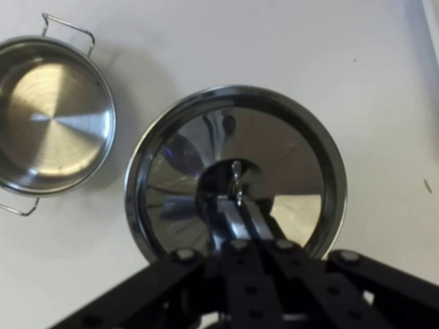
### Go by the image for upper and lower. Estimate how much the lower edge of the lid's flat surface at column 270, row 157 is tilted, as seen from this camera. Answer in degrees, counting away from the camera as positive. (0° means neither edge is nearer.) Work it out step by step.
Normal (right, down, forward): (0.05, 0.04, -1.00)
Result: 1

